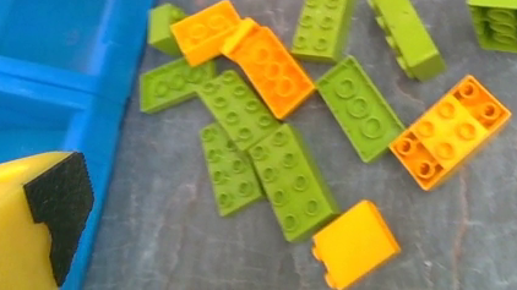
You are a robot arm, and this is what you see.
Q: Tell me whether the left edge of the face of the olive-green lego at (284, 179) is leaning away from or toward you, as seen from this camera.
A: Away
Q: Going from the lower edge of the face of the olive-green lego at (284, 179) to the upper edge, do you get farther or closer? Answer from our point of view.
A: Farther
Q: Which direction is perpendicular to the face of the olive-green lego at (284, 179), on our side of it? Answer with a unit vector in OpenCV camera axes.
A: [-0.47, -0.22, -0.86]
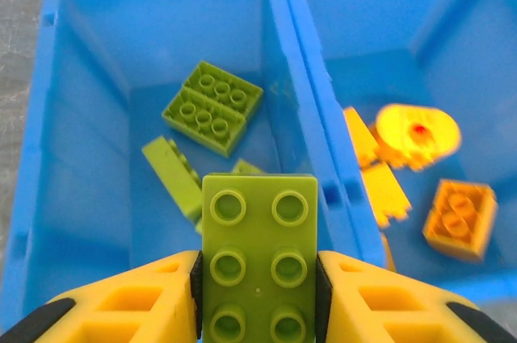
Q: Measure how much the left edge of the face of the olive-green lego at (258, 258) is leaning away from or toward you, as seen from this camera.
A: 1 deg away
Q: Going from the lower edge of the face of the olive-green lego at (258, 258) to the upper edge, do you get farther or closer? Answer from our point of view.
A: Closer
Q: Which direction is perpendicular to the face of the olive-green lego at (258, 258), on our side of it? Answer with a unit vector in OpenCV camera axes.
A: [-0.02, 0.08, -1.00]
